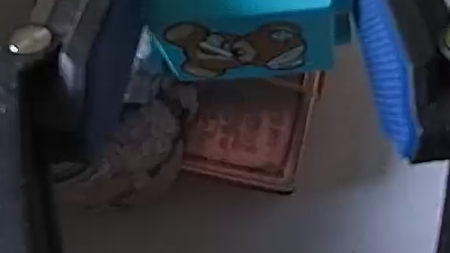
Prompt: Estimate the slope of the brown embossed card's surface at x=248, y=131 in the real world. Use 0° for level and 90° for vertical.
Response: 7°

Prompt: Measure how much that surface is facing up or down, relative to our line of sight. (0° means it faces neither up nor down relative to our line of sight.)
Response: 8° up

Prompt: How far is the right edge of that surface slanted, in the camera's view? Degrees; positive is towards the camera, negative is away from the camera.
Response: 2

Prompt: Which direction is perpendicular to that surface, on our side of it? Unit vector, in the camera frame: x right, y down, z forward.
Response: x=-0.07, y=-0.14, z=-0.99

